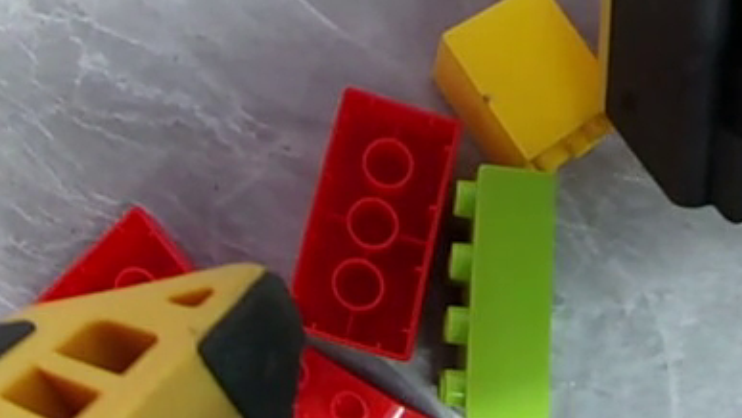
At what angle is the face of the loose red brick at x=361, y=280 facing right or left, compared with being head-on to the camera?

0 degrees

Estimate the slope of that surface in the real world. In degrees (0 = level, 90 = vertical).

3 degrees

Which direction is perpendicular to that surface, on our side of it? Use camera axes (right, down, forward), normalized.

x=0.01, y=-0.21, z=-0.98

